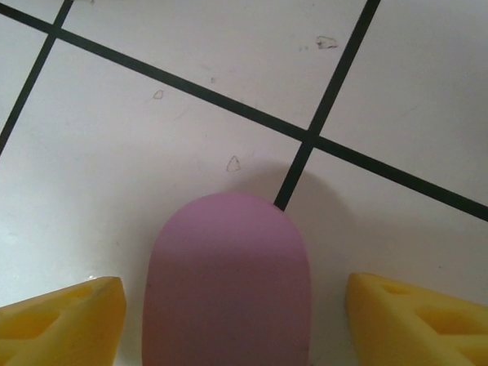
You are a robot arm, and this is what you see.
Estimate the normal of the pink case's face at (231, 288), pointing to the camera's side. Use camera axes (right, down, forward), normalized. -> (-0.02, -0.19, -0.98)
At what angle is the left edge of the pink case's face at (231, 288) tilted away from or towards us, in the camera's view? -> away by 3°
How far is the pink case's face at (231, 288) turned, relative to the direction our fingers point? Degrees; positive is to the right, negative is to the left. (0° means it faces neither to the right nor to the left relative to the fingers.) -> -4
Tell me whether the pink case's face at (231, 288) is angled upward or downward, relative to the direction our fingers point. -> up
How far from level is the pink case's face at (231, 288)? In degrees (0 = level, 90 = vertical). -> 9°
